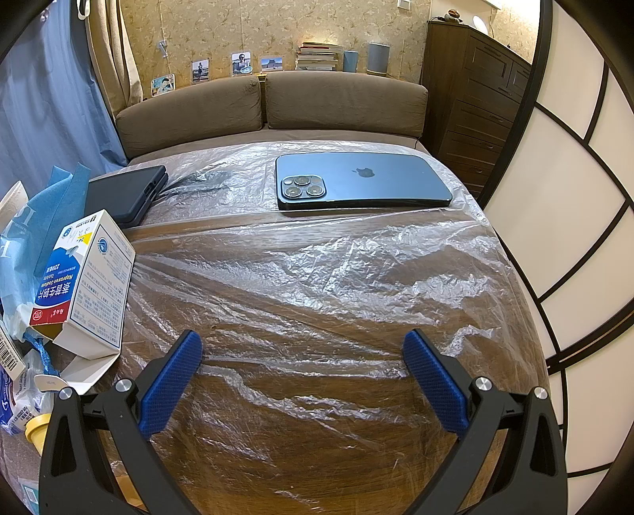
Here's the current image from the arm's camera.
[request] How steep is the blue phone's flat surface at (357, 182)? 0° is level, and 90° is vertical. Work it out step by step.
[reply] Normal (right, down, forward): x=0.04, y=-0.61, z=-0.79
Up: x=0.03, y=-0.61, z=-0.79
Result: 1 degree
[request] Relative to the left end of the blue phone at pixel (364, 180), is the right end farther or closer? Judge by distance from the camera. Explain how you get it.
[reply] Ends: right (452, 182); left (275, 186)
Axis, left to right (right, down, forward): x=0.98, y=-0.12, z=0.14
Result: farther
